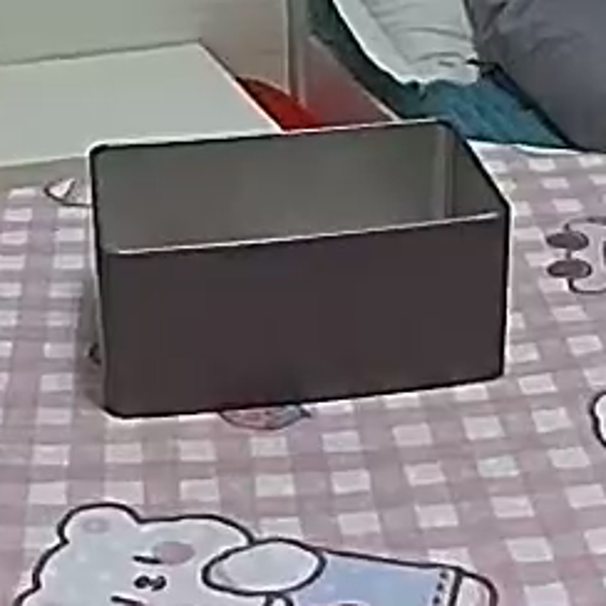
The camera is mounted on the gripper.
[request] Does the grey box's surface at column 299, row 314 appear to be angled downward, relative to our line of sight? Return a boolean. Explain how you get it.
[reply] Normal (right, down, forward): [0.16, 0.47, -0.87]
Result: True
